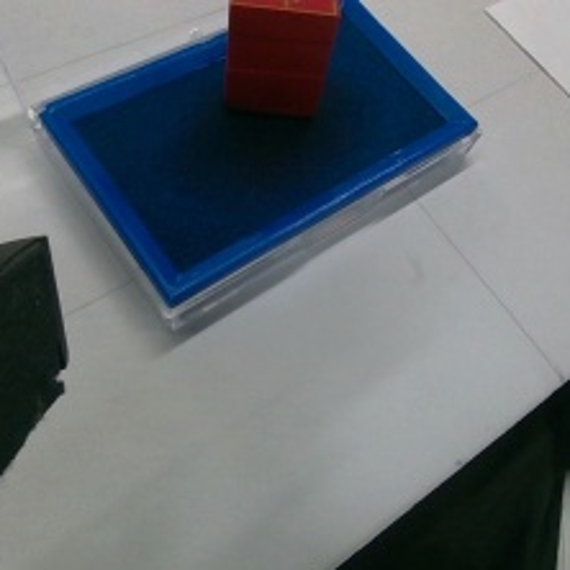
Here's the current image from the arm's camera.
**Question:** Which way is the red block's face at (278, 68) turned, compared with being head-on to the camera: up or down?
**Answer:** down

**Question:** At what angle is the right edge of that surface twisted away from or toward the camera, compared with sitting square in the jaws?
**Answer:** 1° away

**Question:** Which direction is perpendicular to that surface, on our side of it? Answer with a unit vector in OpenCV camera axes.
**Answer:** x=0.00, y=0.90, z=-0.44

